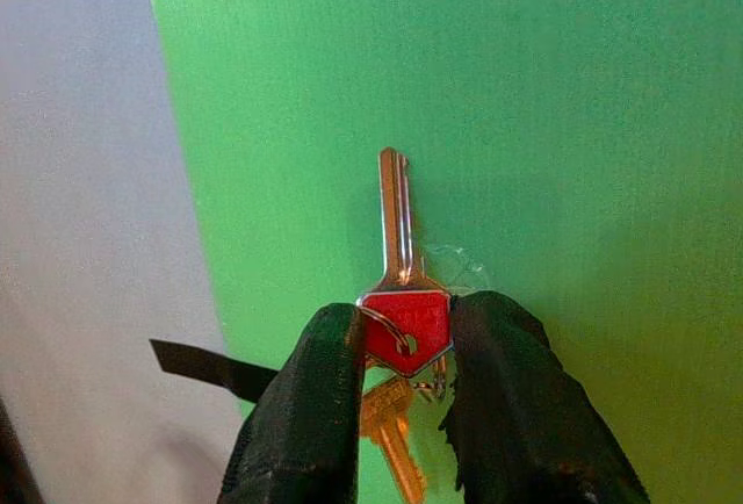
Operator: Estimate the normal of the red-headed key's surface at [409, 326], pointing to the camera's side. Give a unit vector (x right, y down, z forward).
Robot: x=-0.08, y=-0.02, z=-1.00
